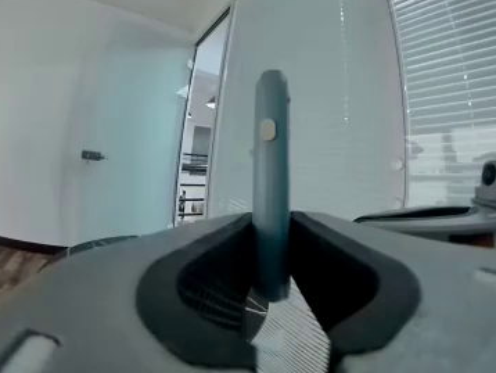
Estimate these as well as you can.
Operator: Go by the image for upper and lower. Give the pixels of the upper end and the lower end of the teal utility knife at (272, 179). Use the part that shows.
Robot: (275, 70) and (270, 300)
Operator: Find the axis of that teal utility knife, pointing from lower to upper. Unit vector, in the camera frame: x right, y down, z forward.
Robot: [0.03, -0.99, -0.10]
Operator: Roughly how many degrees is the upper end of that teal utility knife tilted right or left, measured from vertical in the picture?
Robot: 1 degree right
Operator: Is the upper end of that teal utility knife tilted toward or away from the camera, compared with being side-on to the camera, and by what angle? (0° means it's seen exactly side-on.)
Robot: 5 degrees toward
